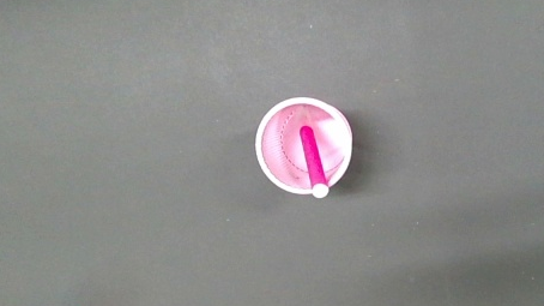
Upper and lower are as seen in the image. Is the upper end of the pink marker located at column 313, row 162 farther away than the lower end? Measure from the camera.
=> yep
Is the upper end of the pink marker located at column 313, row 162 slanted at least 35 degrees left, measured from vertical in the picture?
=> nope
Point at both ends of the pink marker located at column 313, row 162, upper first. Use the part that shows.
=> column 304, row 126 and column 322, row 197
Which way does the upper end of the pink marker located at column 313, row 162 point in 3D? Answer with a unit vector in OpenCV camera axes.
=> (-0.09, -0.64, 0.77)
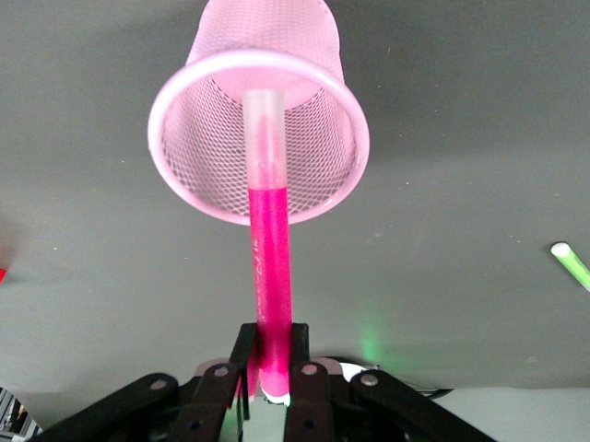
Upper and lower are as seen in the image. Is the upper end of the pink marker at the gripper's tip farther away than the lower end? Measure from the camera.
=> nope
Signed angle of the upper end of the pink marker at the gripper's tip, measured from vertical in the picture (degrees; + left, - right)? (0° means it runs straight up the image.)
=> 3
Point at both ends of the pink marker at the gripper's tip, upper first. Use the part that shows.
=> column 263, row 89 and column 279, row 404
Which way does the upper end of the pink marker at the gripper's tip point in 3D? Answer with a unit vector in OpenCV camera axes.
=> (-0.03, -0.97, -0.24)
